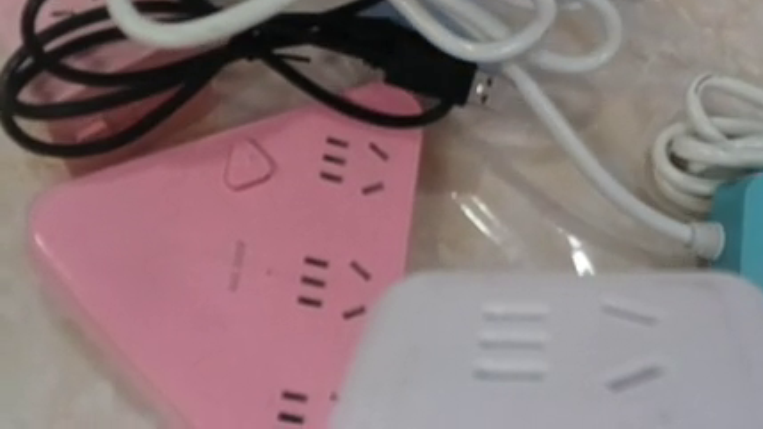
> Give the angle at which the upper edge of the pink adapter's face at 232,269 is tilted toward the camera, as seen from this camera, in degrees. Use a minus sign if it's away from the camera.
-15
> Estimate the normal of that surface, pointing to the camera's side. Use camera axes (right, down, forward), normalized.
(0.26, -0.32, -0.91)
